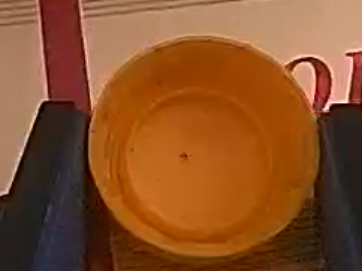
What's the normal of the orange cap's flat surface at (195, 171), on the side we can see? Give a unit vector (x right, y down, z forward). [-0.01, -0.16, -0.99]
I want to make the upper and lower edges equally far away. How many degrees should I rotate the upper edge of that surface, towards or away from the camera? turn it towards the camera by 7 degrees
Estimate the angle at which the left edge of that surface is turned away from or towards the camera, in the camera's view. 0 degrees
